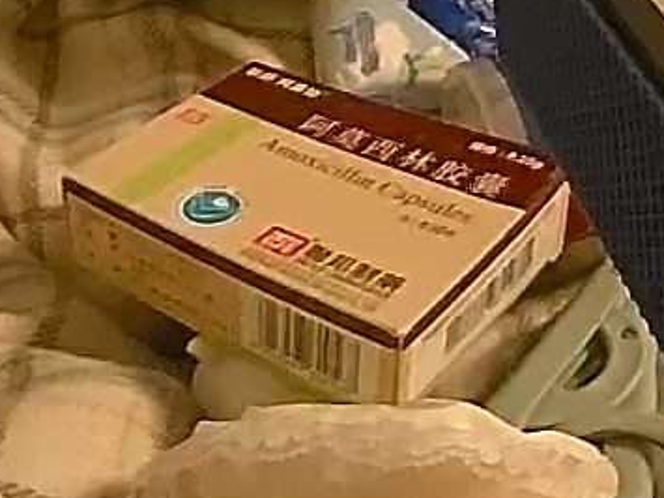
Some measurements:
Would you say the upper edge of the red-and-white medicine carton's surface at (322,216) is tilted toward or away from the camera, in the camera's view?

Away from the camera

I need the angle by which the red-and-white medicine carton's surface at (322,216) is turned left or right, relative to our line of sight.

Left by 2°

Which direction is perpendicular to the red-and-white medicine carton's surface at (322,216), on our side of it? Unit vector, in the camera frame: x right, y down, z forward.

[-0.02, -0.76, -0.65]

